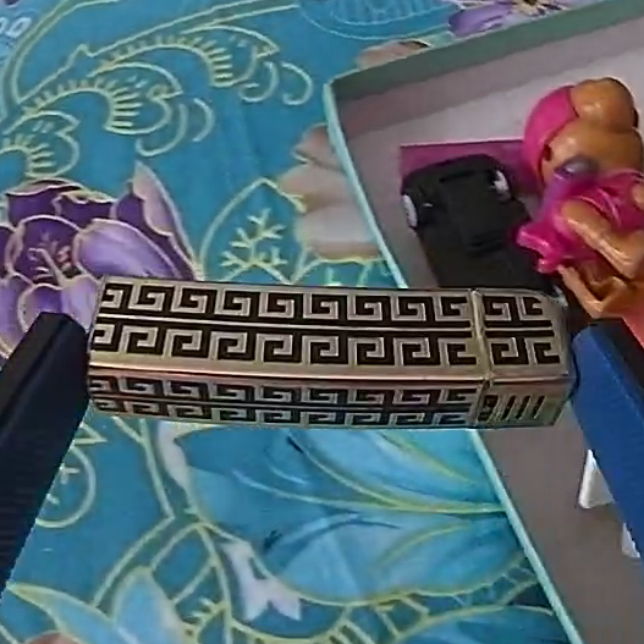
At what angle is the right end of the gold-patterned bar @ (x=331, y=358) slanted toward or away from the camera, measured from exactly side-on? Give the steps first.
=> Ends: right (x=572, y=355); left (x=89, y=345)
Axis, left to right (right, down, forward): (1.00, 0.02, 0.02)
Result: 2 degrees away
